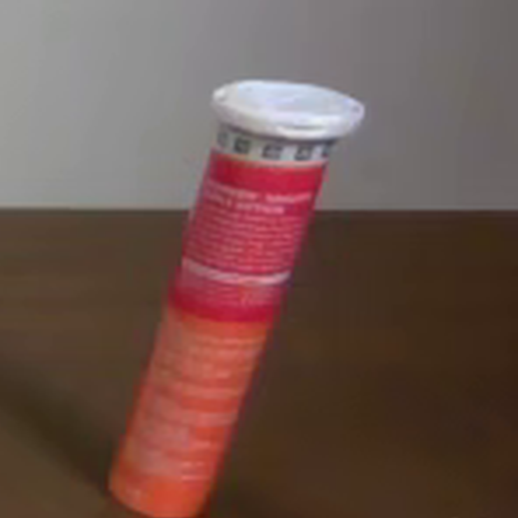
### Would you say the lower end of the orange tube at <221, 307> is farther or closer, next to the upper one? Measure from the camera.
Farther.

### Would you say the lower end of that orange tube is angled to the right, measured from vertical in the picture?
No.

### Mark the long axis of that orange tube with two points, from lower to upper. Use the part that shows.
<147, 514> and <301, 85>

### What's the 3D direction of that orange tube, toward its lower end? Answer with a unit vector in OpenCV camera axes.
x=-0.24, y=0.87, z=0.43

